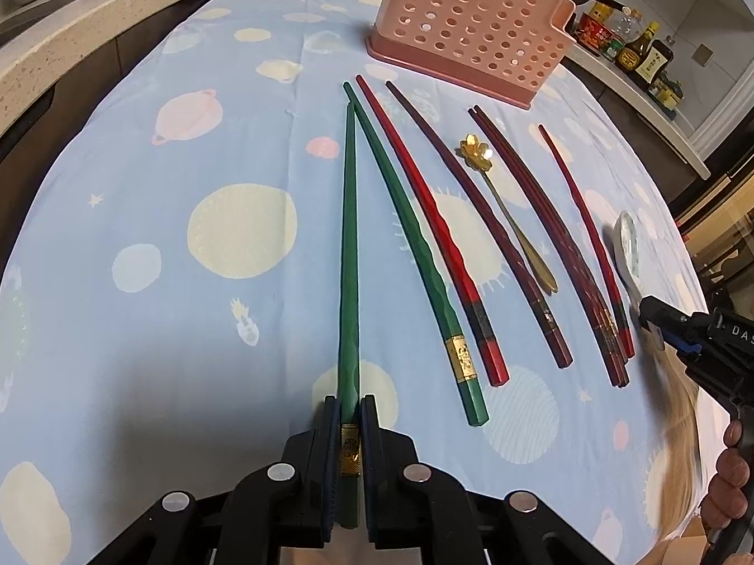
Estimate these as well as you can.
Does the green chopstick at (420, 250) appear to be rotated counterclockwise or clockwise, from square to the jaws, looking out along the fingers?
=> Counterclockwise.
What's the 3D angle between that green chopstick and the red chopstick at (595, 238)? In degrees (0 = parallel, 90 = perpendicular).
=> 15 degrees.
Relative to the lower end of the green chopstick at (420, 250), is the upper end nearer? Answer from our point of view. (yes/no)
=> No.
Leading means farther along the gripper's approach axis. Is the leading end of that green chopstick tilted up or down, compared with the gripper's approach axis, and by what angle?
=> 54 degrees up.
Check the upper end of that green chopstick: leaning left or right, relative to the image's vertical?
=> Left.
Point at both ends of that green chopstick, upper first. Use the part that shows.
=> (344, 82) and (480, 425)
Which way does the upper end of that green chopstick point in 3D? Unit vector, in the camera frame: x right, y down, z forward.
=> [-0.27, -0.88, 0.40]
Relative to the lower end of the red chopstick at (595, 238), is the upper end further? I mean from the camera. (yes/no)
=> Yes.
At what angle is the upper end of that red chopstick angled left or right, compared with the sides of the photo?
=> 21 degrees left.
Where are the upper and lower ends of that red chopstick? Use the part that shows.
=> (539, 125) and (630, 358)
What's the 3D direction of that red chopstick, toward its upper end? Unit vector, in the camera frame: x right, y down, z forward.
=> [-0.02, -0.87, 0.49]
